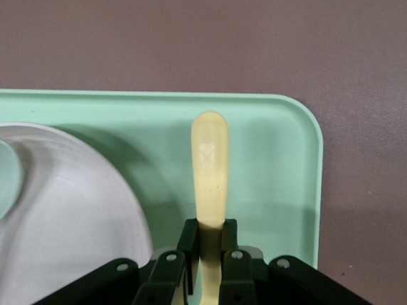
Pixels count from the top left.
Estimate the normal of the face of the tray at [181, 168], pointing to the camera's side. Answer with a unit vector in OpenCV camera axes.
[-0.20, 0.08, -0.98]
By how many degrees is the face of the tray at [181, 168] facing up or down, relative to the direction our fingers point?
6 deg up
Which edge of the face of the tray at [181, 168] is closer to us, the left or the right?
The right edge
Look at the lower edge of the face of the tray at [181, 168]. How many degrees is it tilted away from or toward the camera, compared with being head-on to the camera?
8 deg away from the camera
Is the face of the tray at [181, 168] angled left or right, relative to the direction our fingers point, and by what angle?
7 deg left
